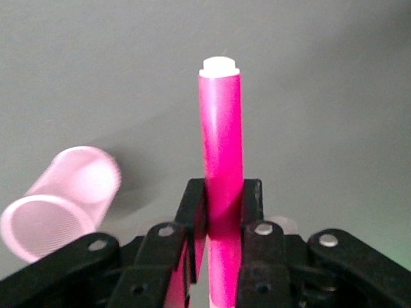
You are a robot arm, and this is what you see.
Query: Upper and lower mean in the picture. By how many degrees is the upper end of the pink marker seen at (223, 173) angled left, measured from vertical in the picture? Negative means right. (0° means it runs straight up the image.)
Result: 2
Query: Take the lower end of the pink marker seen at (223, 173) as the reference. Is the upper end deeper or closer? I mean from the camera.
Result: closer
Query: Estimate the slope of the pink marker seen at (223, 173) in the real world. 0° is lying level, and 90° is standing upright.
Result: 8 deg
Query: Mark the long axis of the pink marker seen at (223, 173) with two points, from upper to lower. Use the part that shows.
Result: (220, 57) and (227, 307)
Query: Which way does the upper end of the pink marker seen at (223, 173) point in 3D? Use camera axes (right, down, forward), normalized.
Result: x=-0.05, y=-0.91, z=-0.41
